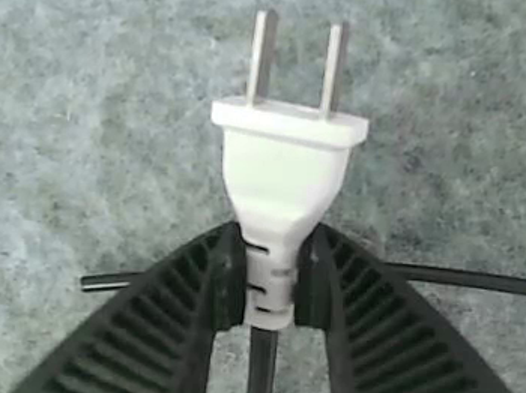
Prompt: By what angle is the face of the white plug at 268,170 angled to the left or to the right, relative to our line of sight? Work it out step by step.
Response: Normal (right, down, forward): [-0.27, 0.46, -0.85]
Result: 17° to the left

